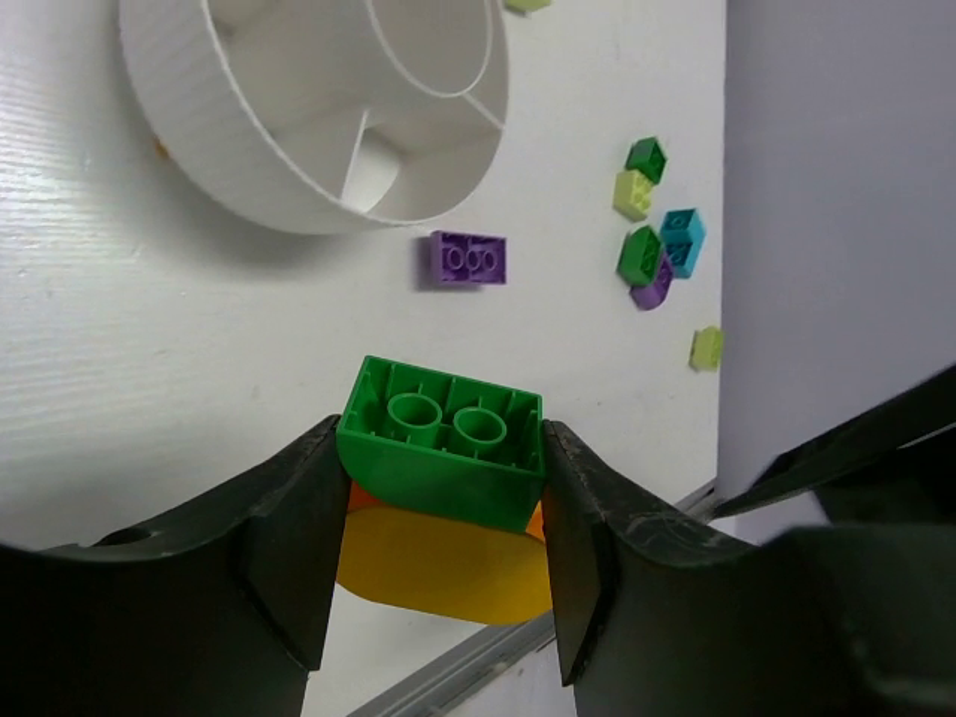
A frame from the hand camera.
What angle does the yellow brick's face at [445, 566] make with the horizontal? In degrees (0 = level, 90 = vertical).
56 degrees
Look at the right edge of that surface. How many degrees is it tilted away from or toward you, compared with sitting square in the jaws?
Toward by 2 degrees
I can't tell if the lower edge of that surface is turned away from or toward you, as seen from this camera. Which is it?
Away
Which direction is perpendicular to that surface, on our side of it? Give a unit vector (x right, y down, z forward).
x=-0.03, y=0.54, z=-0.84
